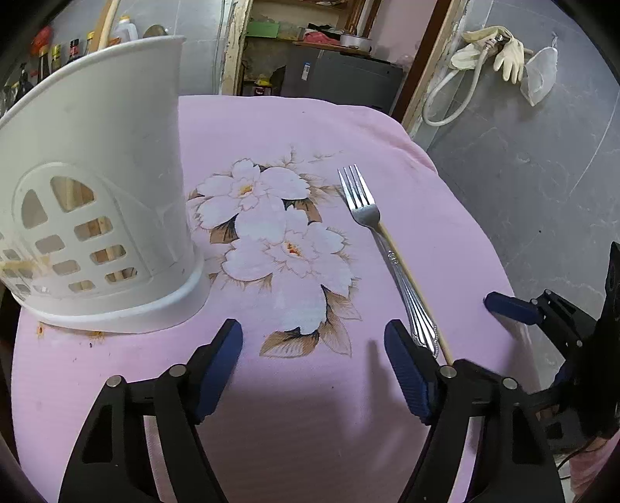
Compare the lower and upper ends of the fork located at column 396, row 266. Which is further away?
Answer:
the upper end
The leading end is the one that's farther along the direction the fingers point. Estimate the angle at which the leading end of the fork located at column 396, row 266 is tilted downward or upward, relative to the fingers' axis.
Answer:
42 degrees upward
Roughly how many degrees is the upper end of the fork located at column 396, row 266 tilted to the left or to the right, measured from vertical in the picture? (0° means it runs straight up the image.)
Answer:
26 degrees to the left
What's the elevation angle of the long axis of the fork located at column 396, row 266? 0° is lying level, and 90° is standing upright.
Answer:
0 degrees
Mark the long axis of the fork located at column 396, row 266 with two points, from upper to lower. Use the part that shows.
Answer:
column 341, row 168 and column 440, row 369
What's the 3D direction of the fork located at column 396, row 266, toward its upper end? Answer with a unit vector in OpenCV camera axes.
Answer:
[-0.26, -0.79, 0.55]
